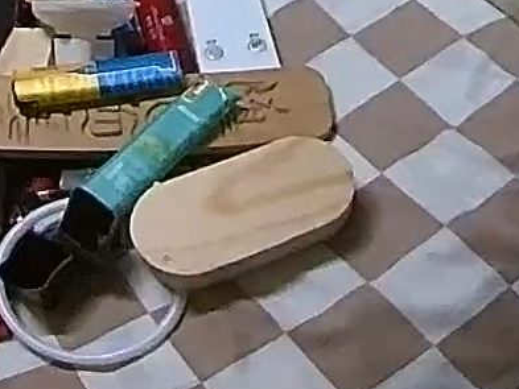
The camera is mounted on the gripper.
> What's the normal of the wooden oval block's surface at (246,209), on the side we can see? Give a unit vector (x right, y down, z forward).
(-0.02, -0.33, -0.94)
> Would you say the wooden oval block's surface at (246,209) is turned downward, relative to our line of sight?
no
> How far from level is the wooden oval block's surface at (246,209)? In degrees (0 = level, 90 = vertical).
10°
